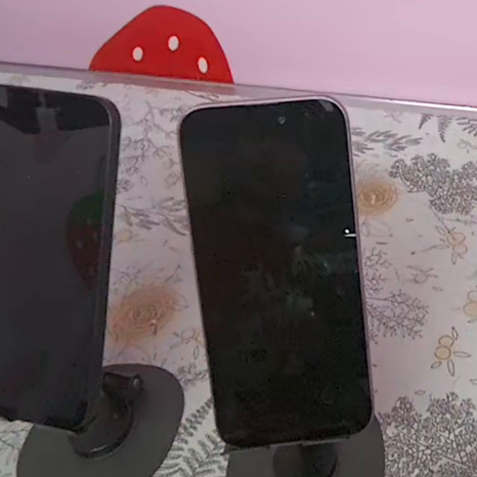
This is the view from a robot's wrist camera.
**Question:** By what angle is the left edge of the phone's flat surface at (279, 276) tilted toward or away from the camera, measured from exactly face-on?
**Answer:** away by 8°

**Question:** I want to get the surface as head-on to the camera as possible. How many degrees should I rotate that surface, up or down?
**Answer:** turn it up by 20°

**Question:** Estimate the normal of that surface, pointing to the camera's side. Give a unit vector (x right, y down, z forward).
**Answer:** x=-0.19, y=0.29, z=-0.94

